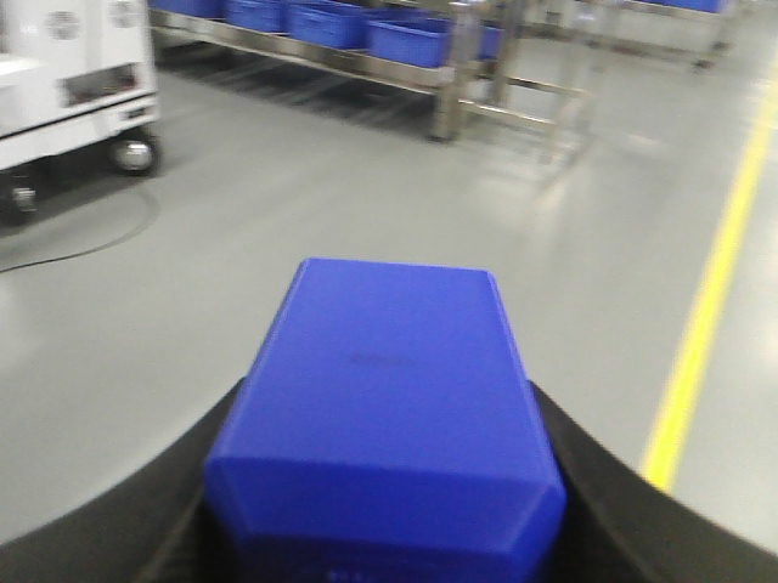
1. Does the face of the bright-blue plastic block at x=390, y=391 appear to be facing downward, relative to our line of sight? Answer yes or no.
No
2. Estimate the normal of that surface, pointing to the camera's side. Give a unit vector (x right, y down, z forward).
(0.05, -0.87, -0.49)
